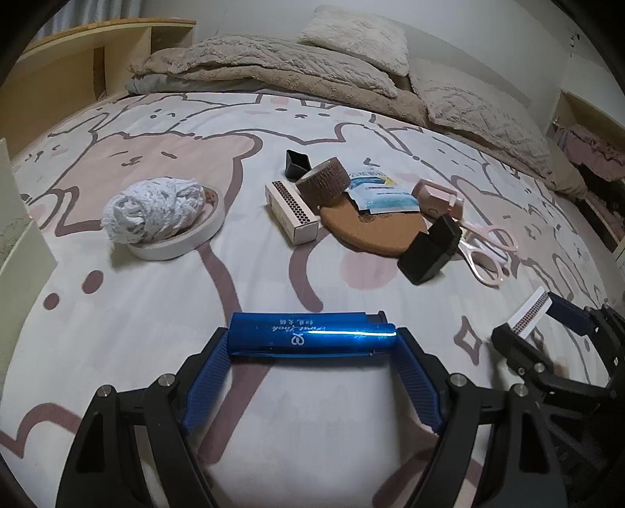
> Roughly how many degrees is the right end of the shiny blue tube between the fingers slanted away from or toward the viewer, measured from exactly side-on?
Away by 2 degrees.
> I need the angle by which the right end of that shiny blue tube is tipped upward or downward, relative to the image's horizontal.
Down by 1 degree.
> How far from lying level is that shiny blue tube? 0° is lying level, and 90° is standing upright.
6 degrees.
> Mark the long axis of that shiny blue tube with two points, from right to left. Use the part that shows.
(396, 334) and (228, 332)
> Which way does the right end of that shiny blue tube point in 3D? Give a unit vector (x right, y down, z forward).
(1.00, 0.02, 0.03)
